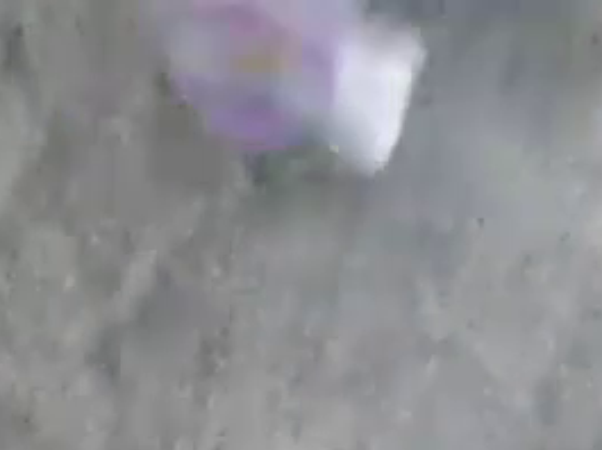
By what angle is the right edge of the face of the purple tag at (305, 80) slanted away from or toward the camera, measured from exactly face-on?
Toward by 6 degrees
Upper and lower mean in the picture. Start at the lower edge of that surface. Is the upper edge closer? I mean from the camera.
No
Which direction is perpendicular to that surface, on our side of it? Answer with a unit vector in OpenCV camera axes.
(-0.11, -0.17, -0.98)
